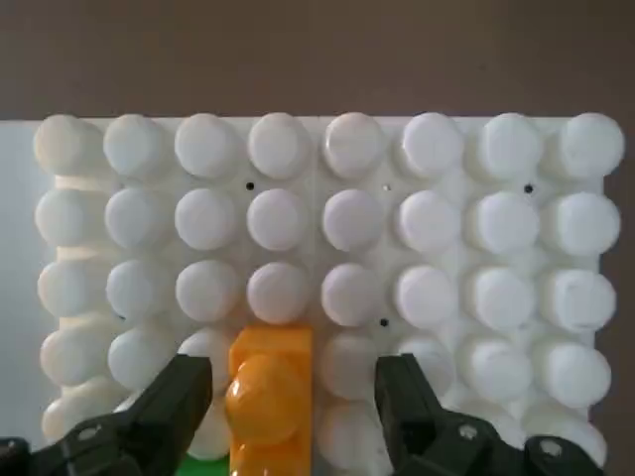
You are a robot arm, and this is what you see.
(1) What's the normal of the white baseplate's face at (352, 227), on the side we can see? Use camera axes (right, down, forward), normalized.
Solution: x=-0.07, y=0.05, z=-1.00
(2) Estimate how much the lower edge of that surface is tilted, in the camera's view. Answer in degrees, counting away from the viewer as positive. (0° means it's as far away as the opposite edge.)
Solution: 1
